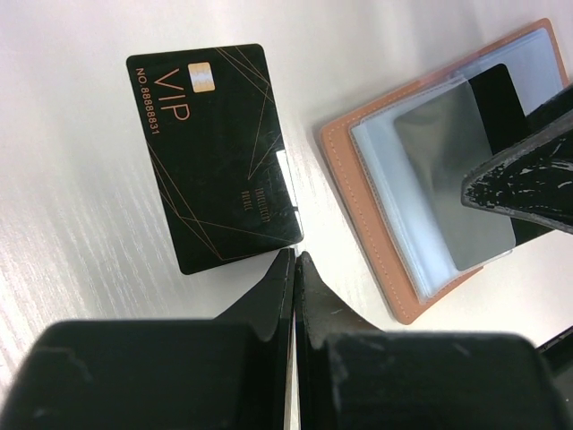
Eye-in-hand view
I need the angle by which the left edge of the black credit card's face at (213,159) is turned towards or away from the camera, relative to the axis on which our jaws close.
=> 21° towards the camera.
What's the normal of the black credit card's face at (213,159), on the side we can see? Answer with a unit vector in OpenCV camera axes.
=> [0.33, 0.04, -0.94]
